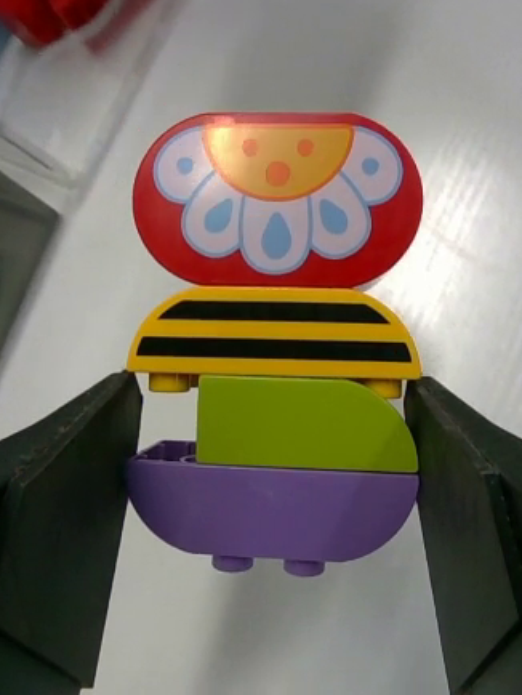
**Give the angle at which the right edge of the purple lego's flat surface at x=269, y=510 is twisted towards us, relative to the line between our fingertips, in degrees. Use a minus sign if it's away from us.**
2

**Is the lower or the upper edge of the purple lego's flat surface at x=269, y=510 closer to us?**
upper

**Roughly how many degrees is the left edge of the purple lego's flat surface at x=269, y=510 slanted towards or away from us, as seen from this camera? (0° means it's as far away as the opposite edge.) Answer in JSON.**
{"direction": "away", "degrees": 5}

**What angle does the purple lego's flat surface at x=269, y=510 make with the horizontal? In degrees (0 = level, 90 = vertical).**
16 deg

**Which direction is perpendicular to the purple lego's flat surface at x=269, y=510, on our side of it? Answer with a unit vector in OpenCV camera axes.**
(-0.10, 0.08, -0.99)

